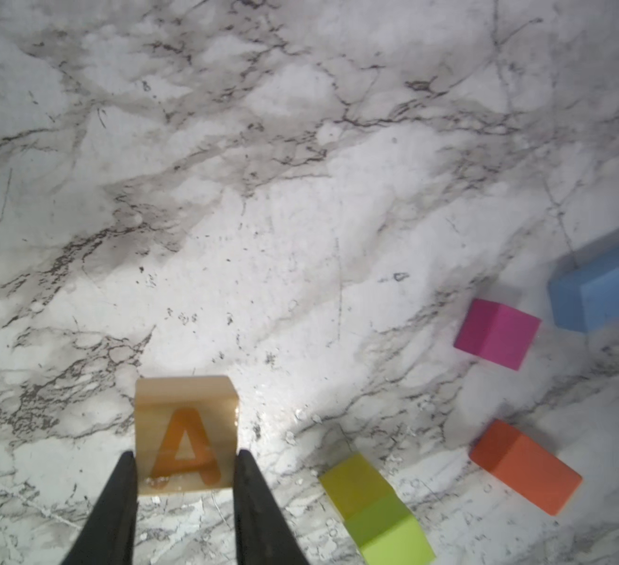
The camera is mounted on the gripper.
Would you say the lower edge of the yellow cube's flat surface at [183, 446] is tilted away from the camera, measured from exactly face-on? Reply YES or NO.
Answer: YES
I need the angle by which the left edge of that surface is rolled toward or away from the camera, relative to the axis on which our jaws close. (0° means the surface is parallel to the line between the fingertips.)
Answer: 4 degrees toward.
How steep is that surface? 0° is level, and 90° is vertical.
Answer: 1 degree.
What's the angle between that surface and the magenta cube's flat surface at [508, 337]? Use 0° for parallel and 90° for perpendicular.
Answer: 2 degrees.
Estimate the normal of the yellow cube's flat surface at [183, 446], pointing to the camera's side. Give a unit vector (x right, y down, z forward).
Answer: [0.44, 0.17, -0.88]
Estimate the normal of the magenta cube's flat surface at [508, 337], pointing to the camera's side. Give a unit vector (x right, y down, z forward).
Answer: [0.47, 0.15, -0.87]
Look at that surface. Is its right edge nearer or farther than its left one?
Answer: Farther.
